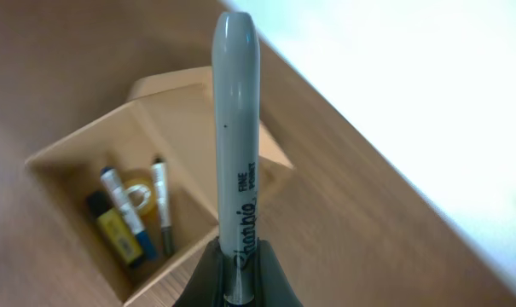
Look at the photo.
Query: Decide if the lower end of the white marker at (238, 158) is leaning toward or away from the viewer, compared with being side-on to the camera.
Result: away
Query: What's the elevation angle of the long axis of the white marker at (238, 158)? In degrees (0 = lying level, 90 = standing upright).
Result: 30 degrees
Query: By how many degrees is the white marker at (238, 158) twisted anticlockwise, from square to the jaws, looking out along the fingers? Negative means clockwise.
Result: 0
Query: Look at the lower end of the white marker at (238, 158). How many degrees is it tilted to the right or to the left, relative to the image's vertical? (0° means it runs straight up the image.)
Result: 0 degrees
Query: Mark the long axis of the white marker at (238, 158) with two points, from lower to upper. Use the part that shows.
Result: (237, 305) and (238, 13)
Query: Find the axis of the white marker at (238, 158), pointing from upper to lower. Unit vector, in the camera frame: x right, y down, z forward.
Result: x=-0.02, y=0.96, z=0.29
